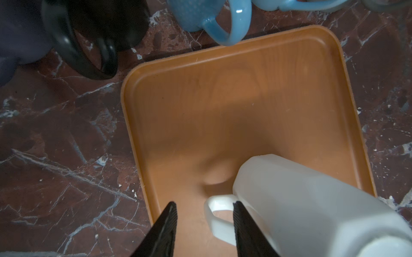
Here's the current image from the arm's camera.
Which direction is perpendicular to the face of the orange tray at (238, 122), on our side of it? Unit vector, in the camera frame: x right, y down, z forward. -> x=0.10, y=-0.01, z=-0.99
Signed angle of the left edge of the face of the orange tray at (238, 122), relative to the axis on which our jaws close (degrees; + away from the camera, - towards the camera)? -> -5
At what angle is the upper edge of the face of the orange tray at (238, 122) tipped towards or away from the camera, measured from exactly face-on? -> 3° away
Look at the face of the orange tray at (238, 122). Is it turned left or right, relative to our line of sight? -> Right
